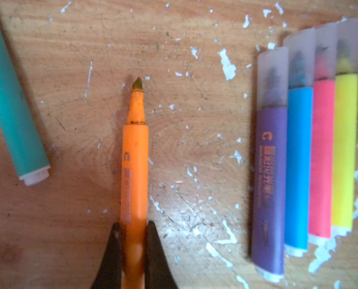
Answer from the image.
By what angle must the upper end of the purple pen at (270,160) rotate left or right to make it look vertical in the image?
turn it 1 deg left
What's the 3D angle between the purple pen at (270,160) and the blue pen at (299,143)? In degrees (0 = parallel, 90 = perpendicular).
2 deg
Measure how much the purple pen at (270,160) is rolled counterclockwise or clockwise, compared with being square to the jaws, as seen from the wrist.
5 deg clockwise
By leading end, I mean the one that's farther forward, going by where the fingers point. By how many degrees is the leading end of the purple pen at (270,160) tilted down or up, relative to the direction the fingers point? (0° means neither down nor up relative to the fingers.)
61 deg up
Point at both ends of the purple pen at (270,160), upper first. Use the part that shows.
(272,49) and (267,280)
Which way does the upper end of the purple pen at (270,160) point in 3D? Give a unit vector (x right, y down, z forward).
[0.05, -1.00, 0.04]
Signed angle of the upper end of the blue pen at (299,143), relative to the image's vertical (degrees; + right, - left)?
2
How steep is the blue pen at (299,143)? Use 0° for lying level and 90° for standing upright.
1 deg
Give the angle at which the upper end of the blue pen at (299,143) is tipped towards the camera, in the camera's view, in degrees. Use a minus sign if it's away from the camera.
-6
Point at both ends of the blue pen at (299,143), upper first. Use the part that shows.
(302,30) and (295,256)
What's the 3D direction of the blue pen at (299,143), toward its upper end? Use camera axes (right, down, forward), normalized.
[0.08, -1.00, 0.05]
